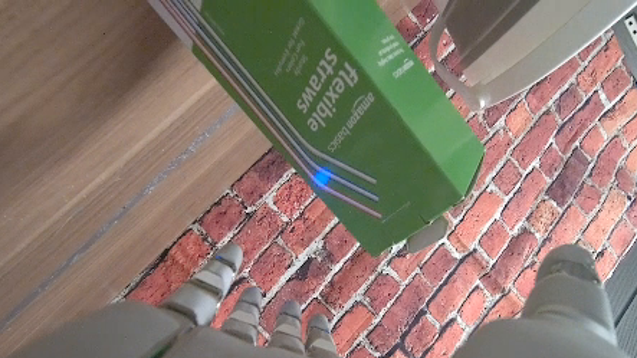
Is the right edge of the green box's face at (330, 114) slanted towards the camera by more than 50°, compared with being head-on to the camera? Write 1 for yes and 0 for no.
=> 0
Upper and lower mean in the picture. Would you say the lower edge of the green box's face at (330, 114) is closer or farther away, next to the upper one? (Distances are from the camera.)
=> farther away
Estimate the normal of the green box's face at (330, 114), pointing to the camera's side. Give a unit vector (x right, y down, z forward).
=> x=-0.53, y=0.44, z=-0.72
